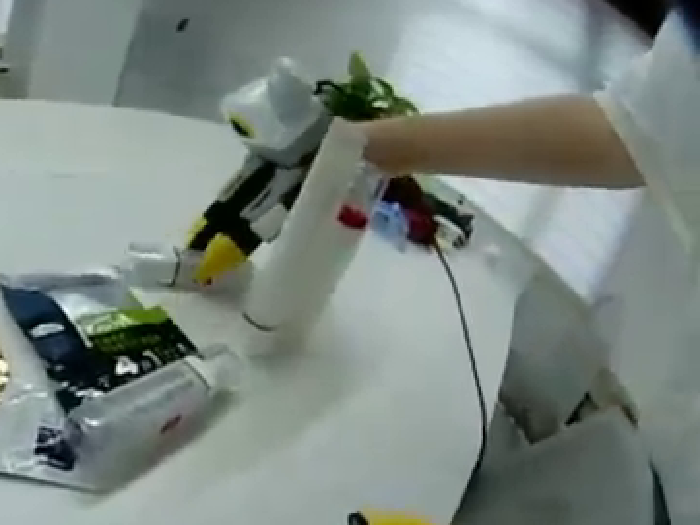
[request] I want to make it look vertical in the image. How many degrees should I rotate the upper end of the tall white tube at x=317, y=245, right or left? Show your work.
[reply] Ends: upper x=367, y=132; lower x=258, y=355
Result: Turn it 26° left.
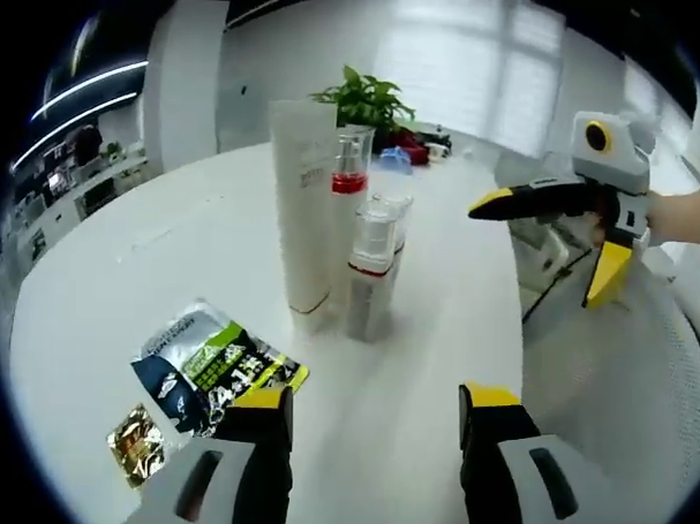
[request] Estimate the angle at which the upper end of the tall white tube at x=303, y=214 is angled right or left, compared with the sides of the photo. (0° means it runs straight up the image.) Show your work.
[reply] Ends: upper x=307, y=99; lower x=310, y=331
Result: 1° left.
